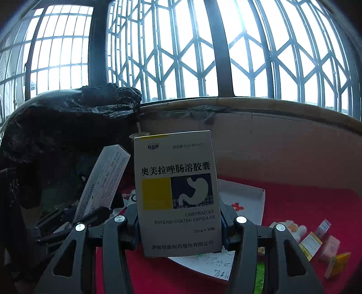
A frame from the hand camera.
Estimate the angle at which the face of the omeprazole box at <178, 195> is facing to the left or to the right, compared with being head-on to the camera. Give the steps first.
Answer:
Normal (right, down, forward): x=0.06, y=-0.30, z=-0.95
Result: Right by 2°.
